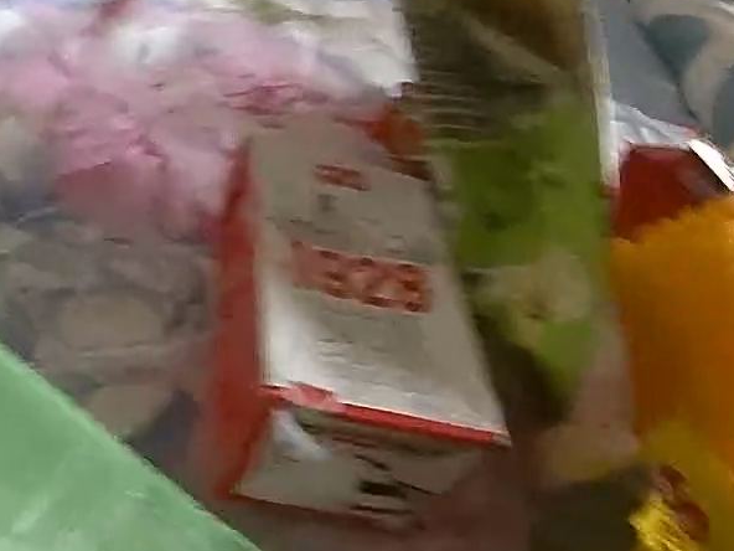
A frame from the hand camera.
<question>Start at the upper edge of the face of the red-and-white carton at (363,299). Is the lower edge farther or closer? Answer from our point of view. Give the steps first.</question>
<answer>Normal (right, down, forward): (0.36, -0.75, -0.56)
Result: Closer.</answer>
